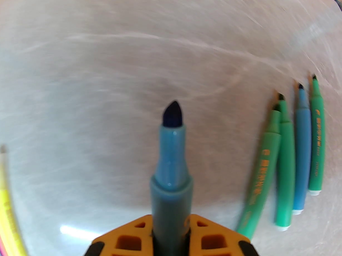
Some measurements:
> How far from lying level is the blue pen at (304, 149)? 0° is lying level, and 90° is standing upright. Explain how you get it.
Ends: lower (296, 214); upper (299, 84)
Axis, upper to lower (right, down, forward): [-0.09, 0.98, -0.15]
Up: [0.07, -0.09, -0.99]
Result: 3°
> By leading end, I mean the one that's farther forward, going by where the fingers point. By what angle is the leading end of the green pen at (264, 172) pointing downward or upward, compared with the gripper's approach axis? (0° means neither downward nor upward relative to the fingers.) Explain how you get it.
Ends: upper (276, 104); lower (241, 236)
Axis, lower to upper (right, down, forward): [0.26, -0.96, 0.10]
Fingers: [-0.02, -0.47, 0.88]
Result: Up by 57°
